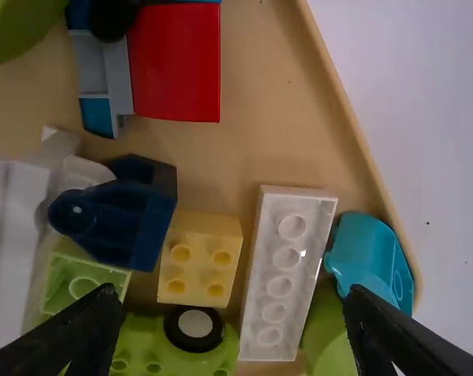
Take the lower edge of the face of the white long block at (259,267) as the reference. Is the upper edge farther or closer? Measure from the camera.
Closer
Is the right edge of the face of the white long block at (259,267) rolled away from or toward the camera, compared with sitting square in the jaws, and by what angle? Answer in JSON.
{"direction": "away", "degrees": 2}
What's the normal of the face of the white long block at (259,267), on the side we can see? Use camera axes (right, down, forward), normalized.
[0.06, 0.33, -0.94]
